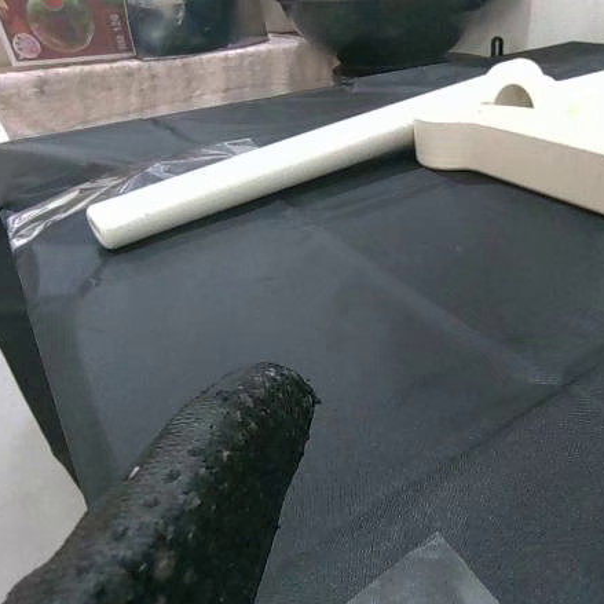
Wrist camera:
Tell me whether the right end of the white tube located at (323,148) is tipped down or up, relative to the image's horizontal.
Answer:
Up.
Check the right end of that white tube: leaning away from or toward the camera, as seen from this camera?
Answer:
Away.
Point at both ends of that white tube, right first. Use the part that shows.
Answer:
(539,66) and (96,236)
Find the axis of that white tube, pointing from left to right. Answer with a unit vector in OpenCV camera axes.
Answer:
[0.86, -0.45, 0.25]
